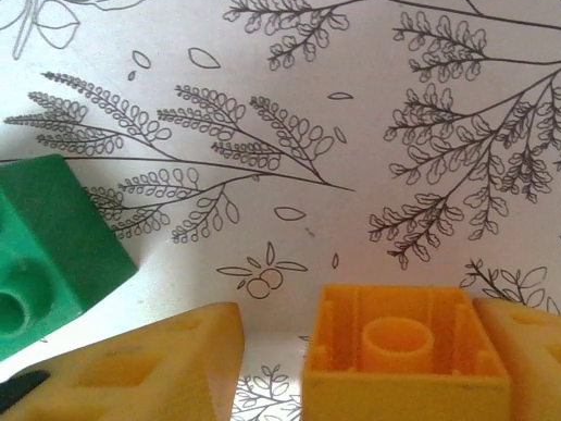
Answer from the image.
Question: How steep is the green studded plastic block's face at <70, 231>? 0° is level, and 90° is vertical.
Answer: 90°

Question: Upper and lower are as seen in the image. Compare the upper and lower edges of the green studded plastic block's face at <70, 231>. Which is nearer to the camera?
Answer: the lower edge

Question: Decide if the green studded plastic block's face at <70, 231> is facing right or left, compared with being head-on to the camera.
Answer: right

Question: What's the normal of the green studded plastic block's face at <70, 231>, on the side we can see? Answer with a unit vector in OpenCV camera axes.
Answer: [0.83, -0.46, -0.31]

